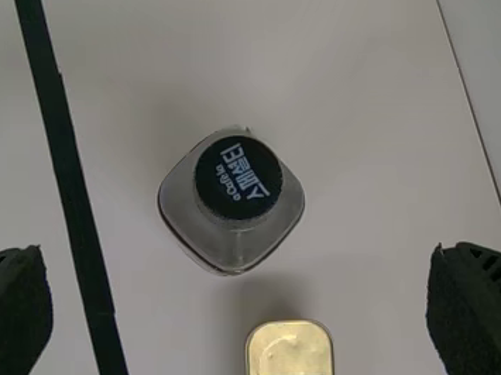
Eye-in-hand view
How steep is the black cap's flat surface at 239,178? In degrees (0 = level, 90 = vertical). 0 deg
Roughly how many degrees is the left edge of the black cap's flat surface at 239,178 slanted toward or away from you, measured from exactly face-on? toward by 4 deg
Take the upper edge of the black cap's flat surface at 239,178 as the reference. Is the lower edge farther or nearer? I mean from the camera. nearer
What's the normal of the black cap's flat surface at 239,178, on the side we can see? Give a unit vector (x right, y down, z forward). [0.08, -0.21, -0.97]
